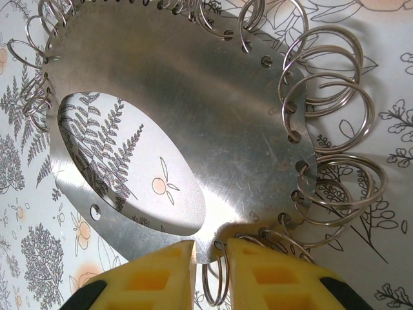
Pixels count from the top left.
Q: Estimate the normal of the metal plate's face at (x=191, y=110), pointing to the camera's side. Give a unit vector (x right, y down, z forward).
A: [-0.54, 0.09, -0.83]
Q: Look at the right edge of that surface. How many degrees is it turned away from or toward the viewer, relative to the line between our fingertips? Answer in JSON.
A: {"direction": "toward", "degrees": 33}
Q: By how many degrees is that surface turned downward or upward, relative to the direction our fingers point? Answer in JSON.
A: {"direction": "up", "degrees": 19}
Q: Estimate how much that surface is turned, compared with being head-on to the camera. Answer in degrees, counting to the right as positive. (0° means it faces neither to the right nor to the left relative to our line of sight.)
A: -36
